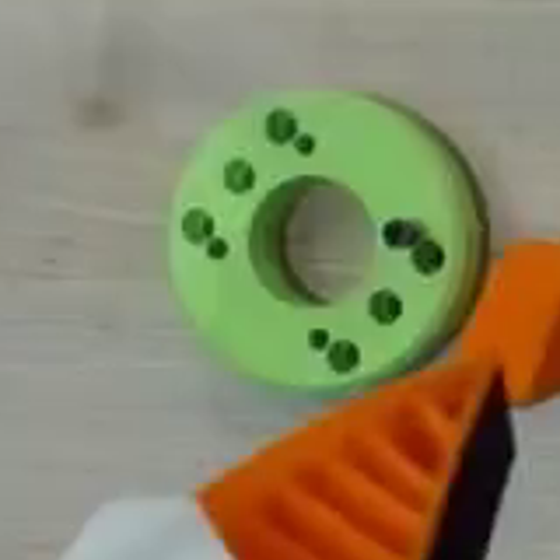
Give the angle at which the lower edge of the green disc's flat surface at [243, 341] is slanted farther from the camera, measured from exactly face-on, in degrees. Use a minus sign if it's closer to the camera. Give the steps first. Normal (right, down, forward): (-0.43, 0.00, -0.90)
Result: 3
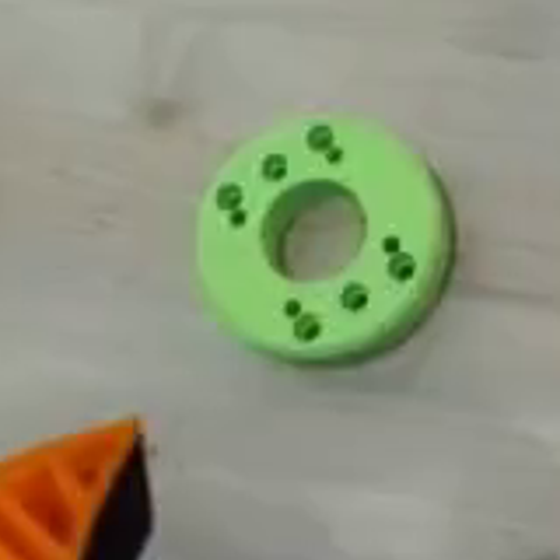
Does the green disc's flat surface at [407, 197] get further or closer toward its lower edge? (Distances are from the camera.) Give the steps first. Normal (right, down, forward): (-0.32, -0.28, -0.91)
Result: closer
